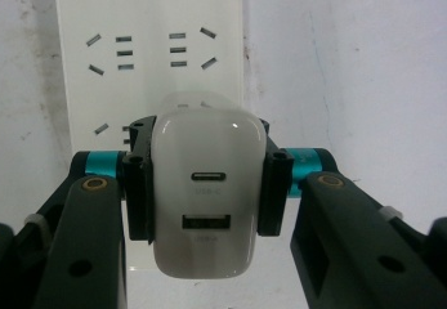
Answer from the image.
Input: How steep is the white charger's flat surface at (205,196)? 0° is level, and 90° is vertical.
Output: 6°
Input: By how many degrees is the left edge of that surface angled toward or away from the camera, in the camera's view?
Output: Toward the camera by 5°
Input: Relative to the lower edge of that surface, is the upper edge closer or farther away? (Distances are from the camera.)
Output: Closer
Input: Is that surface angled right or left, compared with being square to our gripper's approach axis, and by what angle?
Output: Left by 2°
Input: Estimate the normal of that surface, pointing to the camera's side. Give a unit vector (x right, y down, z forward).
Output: [0.14, 0.27, -0.95]
